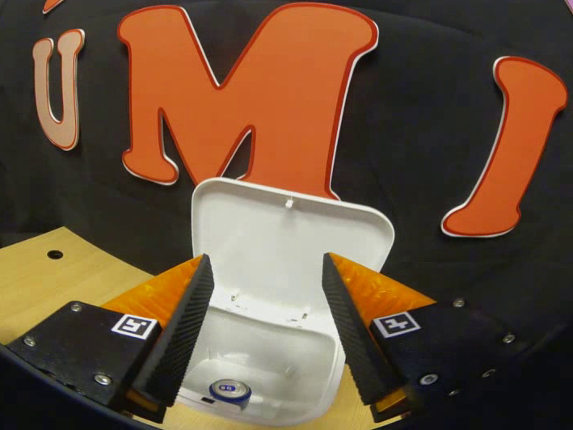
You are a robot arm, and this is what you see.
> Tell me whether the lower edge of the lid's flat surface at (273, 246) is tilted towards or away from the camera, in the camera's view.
Away
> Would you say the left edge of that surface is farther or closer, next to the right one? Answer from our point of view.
Farther
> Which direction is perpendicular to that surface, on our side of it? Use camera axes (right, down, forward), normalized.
x=-0.23, y=0.46, z=-0.86
